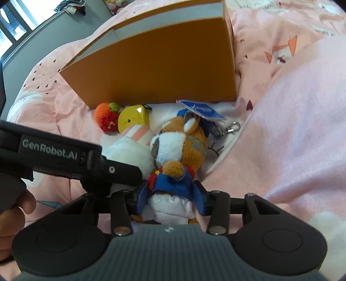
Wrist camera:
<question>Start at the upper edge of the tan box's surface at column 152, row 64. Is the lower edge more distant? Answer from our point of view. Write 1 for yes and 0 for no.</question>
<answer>1</answer>
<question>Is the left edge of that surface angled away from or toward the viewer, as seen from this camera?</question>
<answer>Away from the viewer.</answer>
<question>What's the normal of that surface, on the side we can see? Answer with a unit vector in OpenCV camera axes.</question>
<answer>[-0.26, 0.83, -0.49]</answer>
